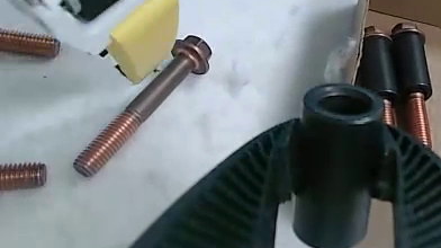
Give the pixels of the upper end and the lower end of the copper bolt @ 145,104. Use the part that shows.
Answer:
206,43 and 78,172
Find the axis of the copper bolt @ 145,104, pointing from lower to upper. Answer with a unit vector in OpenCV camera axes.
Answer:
x=0.57, y=-0.71, z=0.41
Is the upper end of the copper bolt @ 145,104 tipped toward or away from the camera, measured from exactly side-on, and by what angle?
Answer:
21 degrees away
